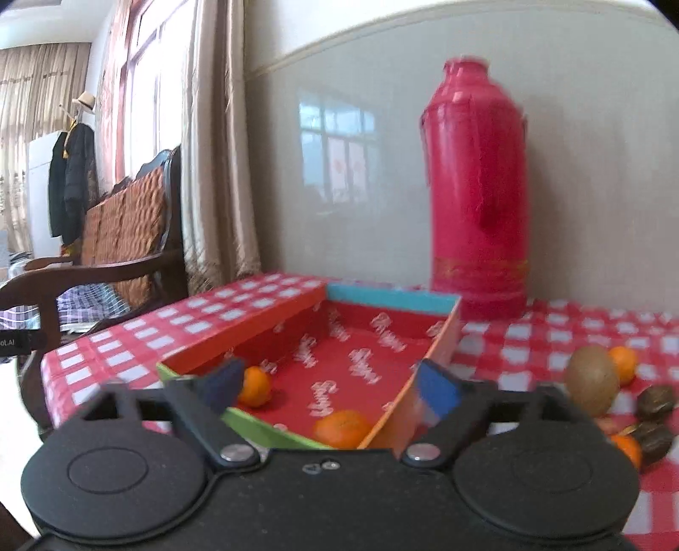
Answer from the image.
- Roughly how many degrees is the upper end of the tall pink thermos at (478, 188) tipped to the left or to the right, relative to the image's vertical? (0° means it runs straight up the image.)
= Left by 4°
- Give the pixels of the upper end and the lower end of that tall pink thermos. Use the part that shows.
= (460, 57) and (477, 321)
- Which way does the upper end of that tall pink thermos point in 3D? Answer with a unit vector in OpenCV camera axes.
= x=-0.10, y=-0.96, z=-0.25
